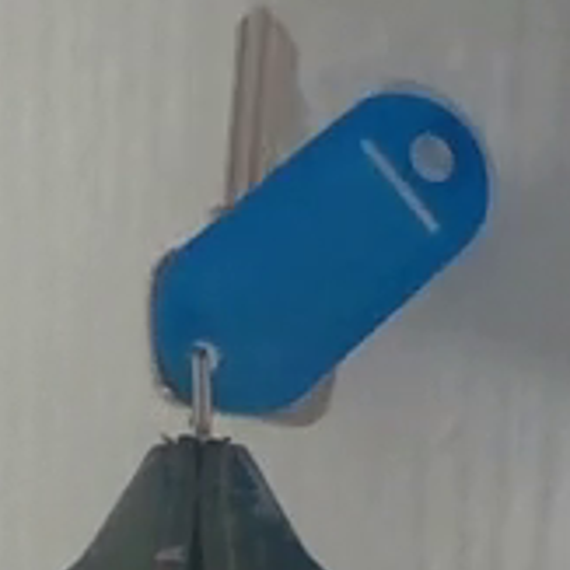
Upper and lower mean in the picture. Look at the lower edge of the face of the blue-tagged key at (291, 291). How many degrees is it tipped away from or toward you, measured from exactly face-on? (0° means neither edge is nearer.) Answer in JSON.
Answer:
{"direction": "toward", "degrees": 2}
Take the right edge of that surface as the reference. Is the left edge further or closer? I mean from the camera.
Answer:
further
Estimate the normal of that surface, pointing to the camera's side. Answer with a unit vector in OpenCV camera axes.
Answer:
[-0.25, -0.04, -0.97]
